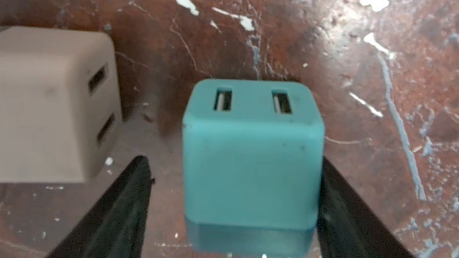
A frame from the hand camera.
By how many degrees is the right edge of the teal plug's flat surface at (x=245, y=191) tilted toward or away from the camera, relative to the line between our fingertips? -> 4° toward the camera
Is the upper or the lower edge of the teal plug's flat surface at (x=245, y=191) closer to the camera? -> the upper edge
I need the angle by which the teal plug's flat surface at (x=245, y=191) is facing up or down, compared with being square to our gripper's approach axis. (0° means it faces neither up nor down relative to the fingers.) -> 13° up
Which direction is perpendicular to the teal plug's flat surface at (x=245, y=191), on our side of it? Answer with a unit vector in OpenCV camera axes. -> x=-0.05, y=0.57, z=-0.82
